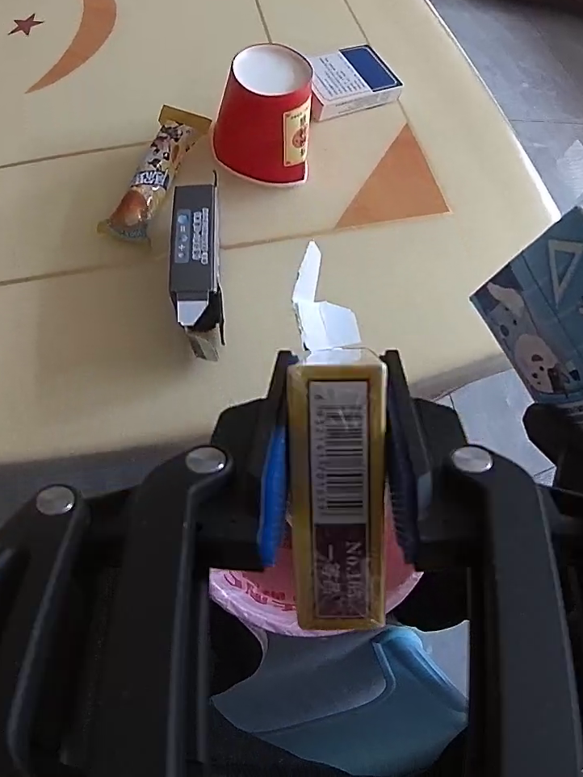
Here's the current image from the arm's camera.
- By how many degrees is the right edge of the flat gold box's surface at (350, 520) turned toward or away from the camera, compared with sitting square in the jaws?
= Toward by 2 degrees.
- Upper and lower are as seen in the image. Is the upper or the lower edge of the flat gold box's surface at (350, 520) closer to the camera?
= Upper.
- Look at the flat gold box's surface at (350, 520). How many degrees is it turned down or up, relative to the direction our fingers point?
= Up by 24 degrees.
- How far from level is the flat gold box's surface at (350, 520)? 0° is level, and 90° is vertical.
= 25 degrees.
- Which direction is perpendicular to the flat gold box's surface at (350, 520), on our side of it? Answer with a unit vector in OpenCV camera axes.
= (-0.11, 0.13, -0.99)
